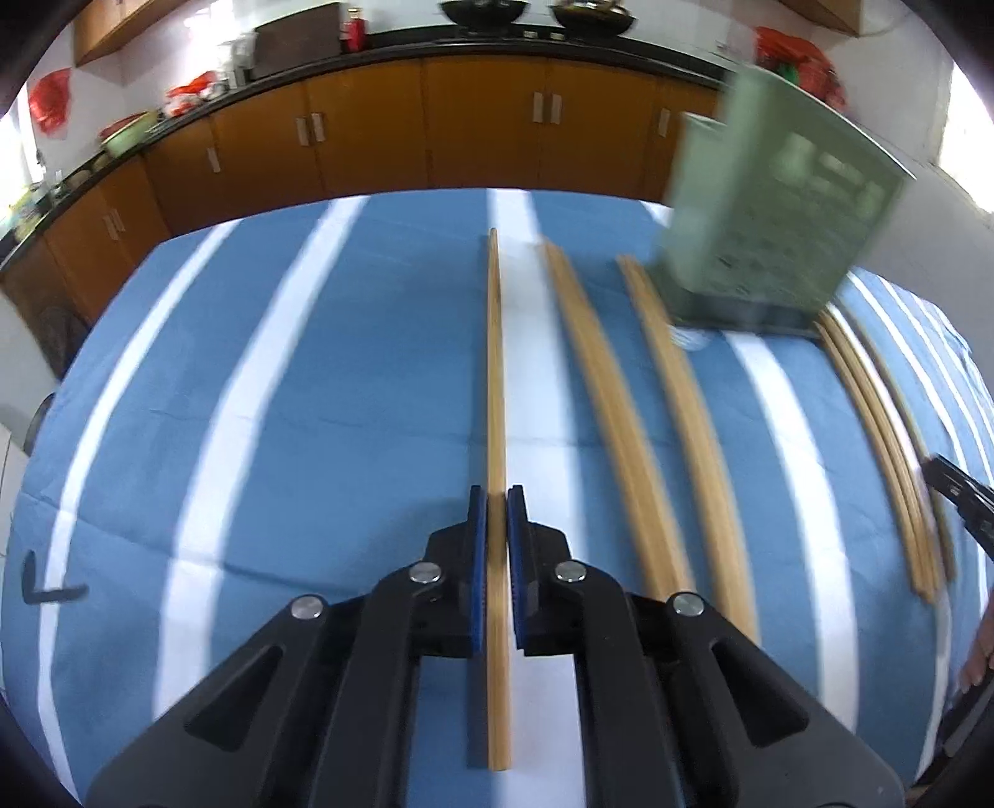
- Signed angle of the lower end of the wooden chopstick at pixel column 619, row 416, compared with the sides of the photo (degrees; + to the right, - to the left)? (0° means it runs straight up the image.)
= 19
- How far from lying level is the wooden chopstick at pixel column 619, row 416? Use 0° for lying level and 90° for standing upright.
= 0 degrees
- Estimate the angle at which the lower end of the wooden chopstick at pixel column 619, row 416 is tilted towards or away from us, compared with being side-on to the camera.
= 37 degrees towards us
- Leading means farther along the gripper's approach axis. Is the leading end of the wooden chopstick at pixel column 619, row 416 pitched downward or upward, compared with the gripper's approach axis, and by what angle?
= 39 degrees upward
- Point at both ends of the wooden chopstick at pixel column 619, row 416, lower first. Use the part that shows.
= column 672, row 597 and column 547, row 241
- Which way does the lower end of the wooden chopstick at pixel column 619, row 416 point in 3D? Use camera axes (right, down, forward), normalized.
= x=0.13, y=0.81, z=-0.57
